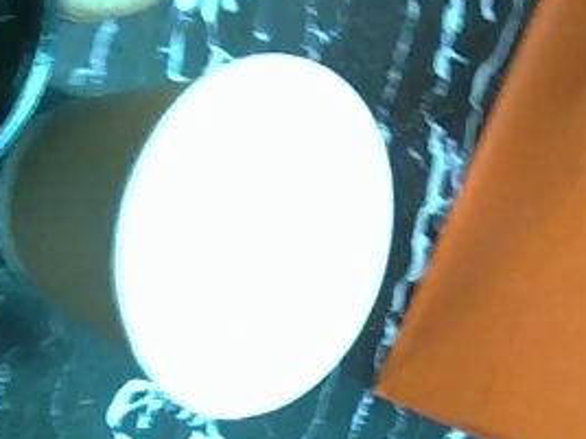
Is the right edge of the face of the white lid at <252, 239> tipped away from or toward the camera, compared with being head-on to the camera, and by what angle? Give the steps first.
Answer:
Normal (right, down, forward): x=0.68, y=0.16, z=-0.72
Result: 41° away from the camera.
